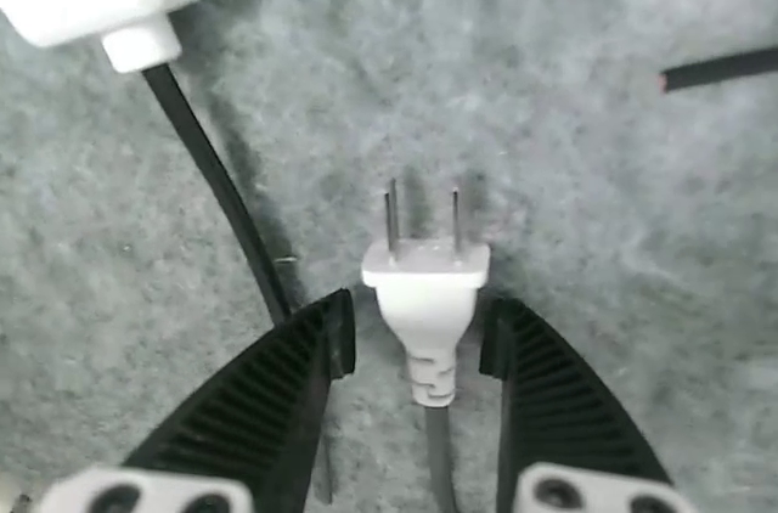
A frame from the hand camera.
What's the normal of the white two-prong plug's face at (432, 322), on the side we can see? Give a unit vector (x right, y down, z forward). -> x=-0.13, y=0.59, z=-0.80
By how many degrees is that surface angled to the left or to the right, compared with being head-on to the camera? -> 5 degrees to the left
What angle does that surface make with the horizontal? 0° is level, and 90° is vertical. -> 4 degrees
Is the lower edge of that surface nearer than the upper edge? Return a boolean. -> false
